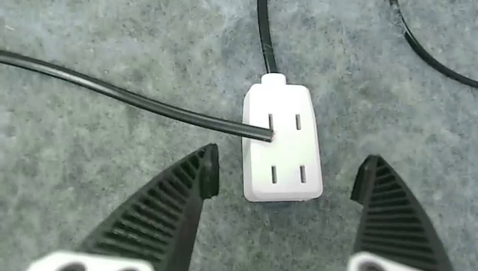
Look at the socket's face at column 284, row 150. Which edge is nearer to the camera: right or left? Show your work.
Normal (right, down, forward): (0.07, -0.20, -0.98)
Result: The left edge.
